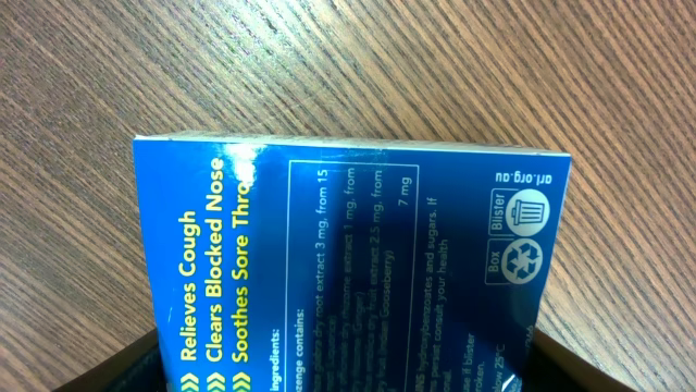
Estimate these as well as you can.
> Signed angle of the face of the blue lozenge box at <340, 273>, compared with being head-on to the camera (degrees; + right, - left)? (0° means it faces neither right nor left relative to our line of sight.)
2
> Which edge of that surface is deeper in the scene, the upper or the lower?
lower
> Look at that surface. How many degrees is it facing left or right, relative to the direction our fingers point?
right by 3°
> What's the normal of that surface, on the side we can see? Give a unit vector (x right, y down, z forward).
[0.05, 0.13, -0.99]
